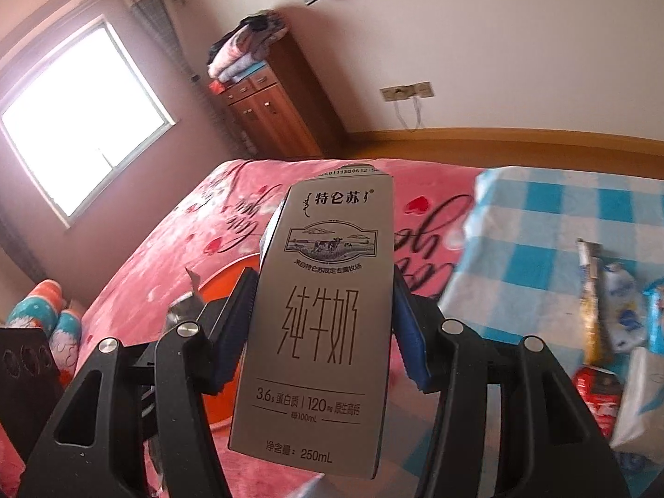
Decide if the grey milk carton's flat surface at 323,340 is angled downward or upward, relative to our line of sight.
up
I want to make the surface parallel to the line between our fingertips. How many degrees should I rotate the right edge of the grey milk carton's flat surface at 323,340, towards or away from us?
turn it 6° away from us
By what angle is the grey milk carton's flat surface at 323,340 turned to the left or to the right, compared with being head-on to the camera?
7° left
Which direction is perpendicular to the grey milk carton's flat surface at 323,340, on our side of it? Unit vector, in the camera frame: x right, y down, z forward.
x=-0.09, y=-0.51, z=-0.85
